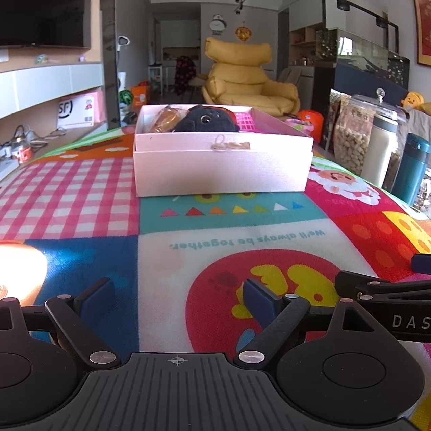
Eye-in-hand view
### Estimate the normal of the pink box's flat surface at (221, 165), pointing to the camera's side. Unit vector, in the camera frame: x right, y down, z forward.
x=0.21, y=0.51, z=-0.83

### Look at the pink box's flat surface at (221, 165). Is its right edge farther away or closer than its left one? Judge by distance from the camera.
Farther away.

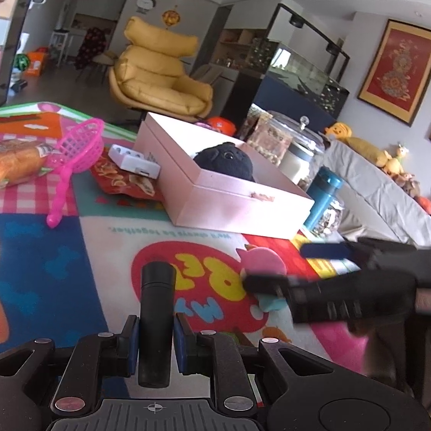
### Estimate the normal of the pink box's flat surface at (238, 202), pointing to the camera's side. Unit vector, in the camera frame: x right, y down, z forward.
x=0.44, y=0.55, z=-0.71

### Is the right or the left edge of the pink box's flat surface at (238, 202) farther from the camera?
The right edge.

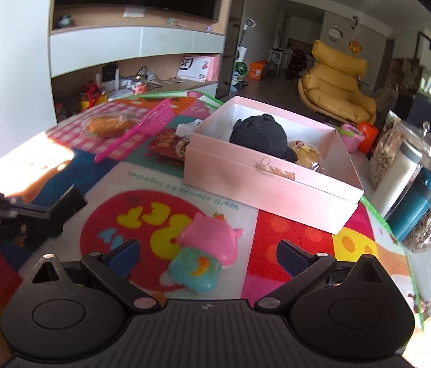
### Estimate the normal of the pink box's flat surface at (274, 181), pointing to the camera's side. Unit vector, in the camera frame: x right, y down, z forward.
x=-0.32, y=0.52, z=-0.79

